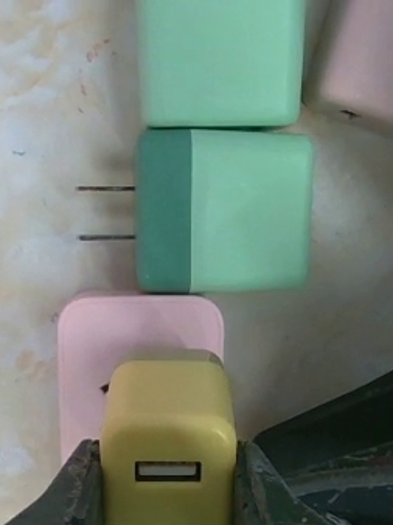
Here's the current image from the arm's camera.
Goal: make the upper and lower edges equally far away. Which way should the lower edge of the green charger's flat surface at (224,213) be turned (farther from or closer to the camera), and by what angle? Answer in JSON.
{"turn": "closer", "degrees": 1}
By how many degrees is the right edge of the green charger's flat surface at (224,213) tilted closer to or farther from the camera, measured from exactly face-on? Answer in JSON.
{"direction": "farther", "degrees": 11}
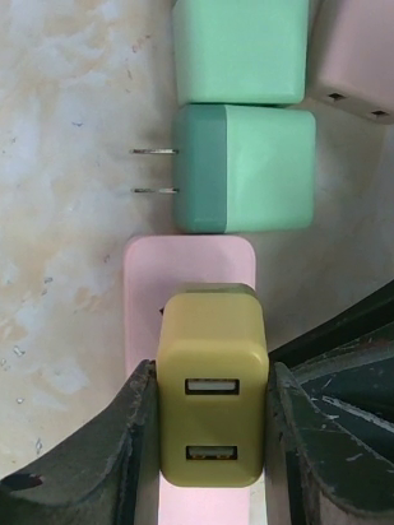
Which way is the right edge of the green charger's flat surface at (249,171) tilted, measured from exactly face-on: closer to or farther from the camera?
farther
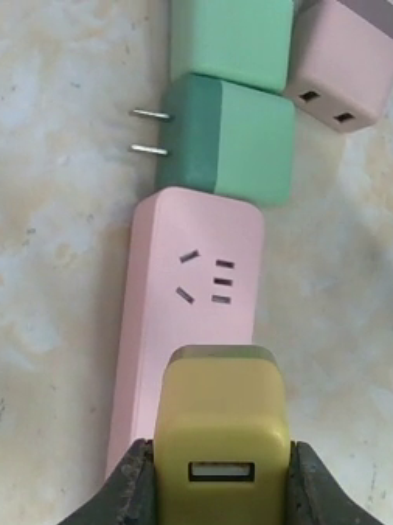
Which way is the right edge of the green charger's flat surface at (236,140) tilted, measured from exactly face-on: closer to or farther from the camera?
farther
